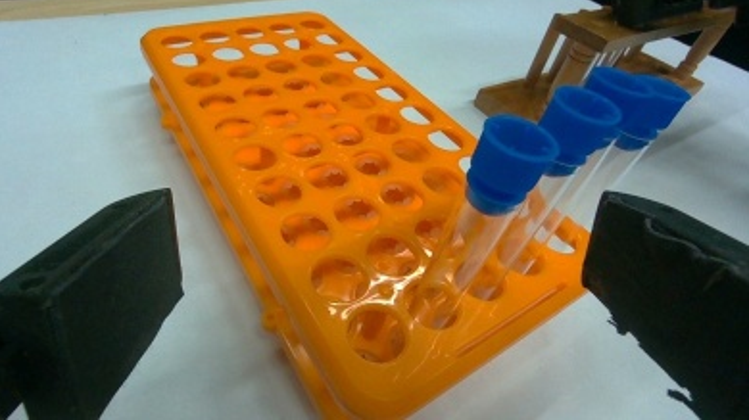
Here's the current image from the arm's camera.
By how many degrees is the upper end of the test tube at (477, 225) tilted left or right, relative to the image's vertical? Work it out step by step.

Ends: upper (529, 121); lower (426, 325)
Result: 27 deg right

